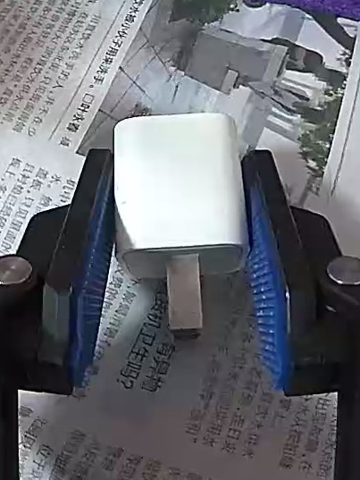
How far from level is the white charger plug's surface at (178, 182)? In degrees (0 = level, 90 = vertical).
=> 2 degrees
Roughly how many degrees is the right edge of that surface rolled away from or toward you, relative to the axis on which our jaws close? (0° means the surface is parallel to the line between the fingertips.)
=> Toward me by 5 degrees
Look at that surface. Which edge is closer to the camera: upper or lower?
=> The lower edge
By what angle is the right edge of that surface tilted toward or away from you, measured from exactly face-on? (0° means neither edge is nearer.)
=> Toward me by 5 degrees
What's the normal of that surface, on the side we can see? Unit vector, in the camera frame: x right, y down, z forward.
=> [-0.08, -0.26, -0.96]
